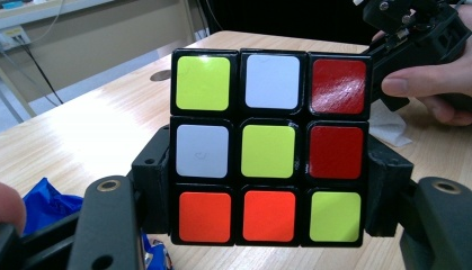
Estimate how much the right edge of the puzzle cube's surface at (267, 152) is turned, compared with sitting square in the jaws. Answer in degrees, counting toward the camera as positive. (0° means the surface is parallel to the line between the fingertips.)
2
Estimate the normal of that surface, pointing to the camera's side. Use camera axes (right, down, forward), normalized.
x=-0.02, y=0.06, z=-1.00
